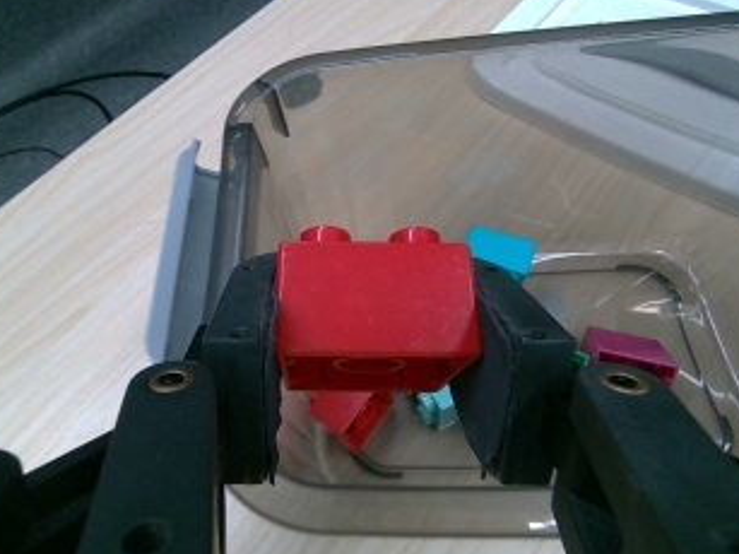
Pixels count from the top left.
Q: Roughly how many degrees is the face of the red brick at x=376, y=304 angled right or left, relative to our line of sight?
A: 6 deg right
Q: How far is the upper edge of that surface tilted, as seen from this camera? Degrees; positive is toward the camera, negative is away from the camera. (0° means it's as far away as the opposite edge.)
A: -22
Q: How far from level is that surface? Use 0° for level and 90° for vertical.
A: 8 deg
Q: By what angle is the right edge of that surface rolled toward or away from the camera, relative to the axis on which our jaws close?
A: 0 deg
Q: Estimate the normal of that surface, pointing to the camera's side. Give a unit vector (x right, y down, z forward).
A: x=0.08, y=-0.42, z=-0.90
